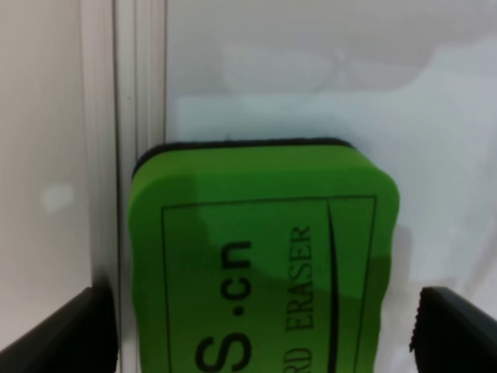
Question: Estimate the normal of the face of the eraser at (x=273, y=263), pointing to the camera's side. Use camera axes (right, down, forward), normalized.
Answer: x=0.15, y=0.38, z=-0.91

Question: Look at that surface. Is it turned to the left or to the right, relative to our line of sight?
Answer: right

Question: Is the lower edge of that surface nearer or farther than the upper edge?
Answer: farther

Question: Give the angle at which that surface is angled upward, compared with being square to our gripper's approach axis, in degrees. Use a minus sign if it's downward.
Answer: 0

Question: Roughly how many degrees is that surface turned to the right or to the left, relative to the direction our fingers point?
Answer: right by 9 degrees

